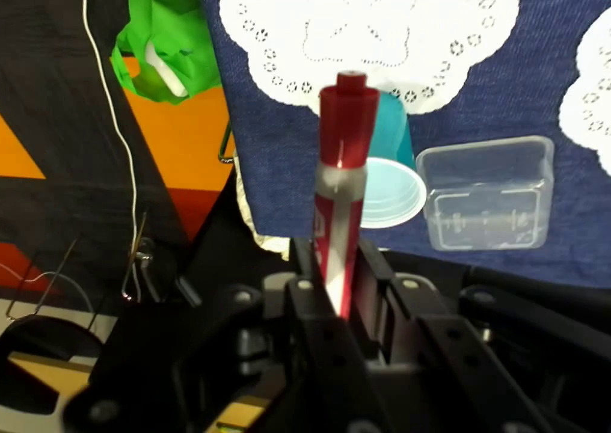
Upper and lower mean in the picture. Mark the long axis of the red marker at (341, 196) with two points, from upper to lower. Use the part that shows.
(348, 71) and (334, 316)
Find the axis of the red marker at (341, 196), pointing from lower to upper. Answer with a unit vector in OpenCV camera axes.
(0.01, -0.85, -0.52)
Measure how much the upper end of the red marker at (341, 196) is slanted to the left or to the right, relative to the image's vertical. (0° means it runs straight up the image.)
to the right by 3°
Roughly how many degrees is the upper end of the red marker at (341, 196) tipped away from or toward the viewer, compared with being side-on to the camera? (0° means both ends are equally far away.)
toward the viewer by 31°
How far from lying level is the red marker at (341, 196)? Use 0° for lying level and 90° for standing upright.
18°
